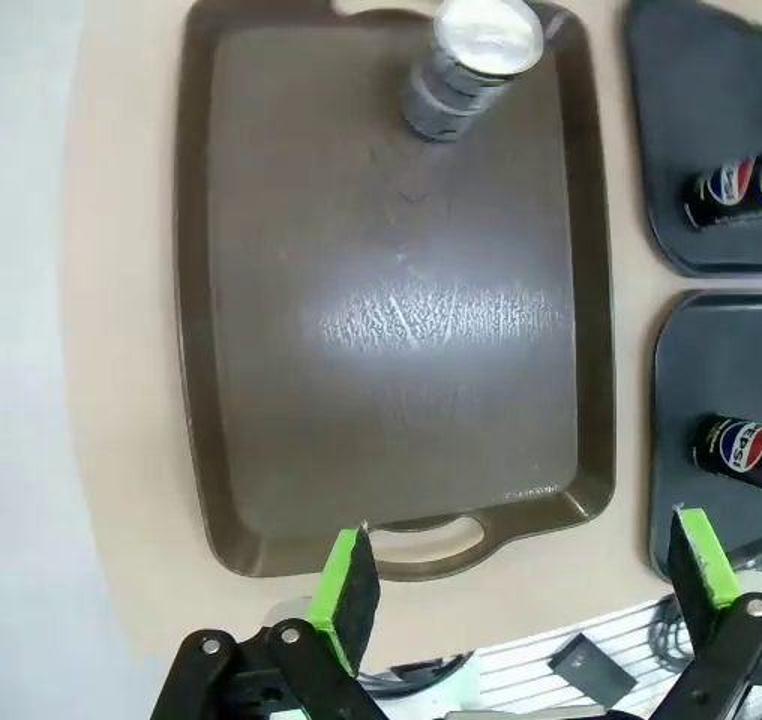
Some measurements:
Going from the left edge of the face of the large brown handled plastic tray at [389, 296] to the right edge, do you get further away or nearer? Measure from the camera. Further away
